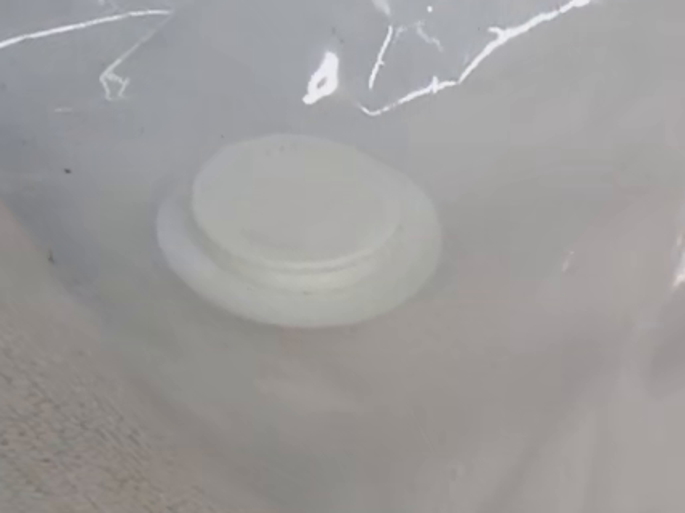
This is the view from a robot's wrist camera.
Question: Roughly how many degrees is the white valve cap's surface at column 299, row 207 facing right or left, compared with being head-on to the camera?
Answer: 6° left

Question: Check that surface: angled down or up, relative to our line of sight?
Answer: up

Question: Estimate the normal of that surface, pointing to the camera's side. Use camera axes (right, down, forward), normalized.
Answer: [-0.05, -0.62, -0.78]

